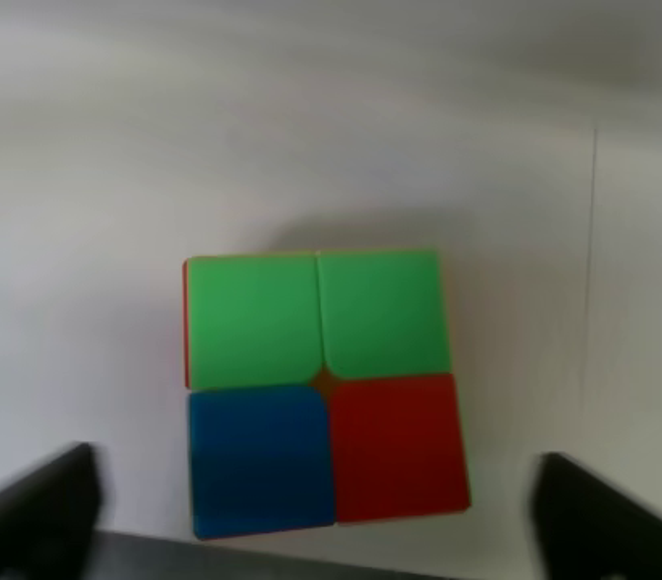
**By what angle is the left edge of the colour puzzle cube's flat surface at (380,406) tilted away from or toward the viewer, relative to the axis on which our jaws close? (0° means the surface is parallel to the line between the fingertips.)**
Toward by 8°

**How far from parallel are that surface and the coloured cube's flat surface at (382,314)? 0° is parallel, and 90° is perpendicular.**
1°

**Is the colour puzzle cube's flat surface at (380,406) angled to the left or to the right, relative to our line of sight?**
Right

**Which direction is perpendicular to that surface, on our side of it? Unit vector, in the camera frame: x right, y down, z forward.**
[0.16, -0.27, -0.95]

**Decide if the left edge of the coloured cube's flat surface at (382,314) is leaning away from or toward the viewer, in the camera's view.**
Toward

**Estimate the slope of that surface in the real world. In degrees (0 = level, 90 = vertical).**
5°

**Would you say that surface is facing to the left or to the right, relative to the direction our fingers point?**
Right

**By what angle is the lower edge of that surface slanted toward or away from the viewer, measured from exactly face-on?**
Toward by 13°

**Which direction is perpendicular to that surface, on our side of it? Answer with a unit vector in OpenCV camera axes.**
[0.18, -0.25, -0.95]

